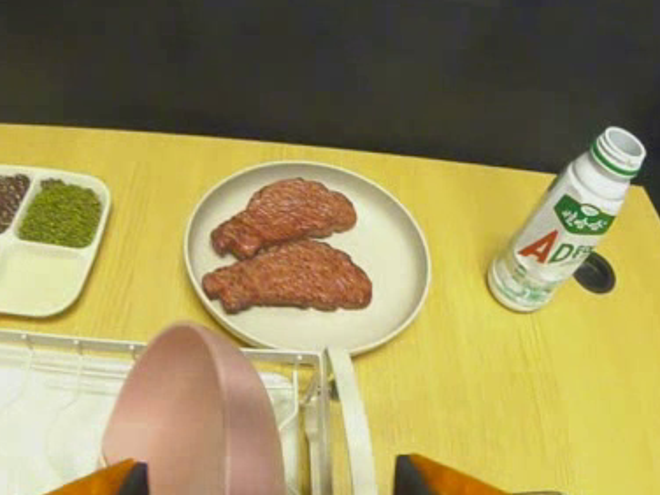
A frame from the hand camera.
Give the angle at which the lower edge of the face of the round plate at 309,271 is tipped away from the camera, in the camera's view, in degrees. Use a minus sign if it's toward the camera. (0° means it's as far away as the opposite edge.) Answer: -34
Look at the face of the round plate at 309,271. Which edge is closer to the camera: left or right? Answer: left
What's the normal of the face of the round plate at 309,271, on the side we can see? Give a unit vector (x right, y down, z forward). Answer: x=0.23, y=-0.58, z=-0.78
